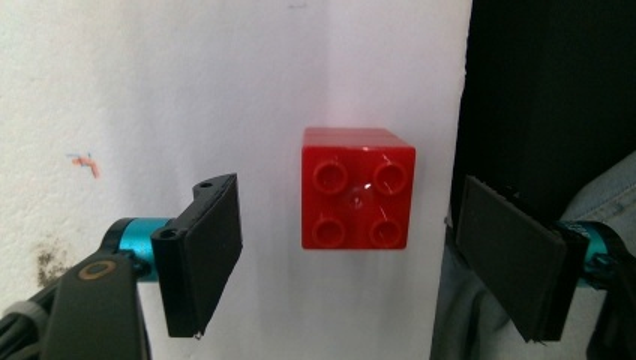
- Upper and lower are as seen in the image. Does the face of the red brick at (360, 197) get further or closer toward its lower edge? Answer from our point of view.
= further
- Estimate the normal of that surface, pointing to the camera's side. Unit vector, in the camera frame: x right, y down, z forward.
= (-0.01, 0.25, -0.97)
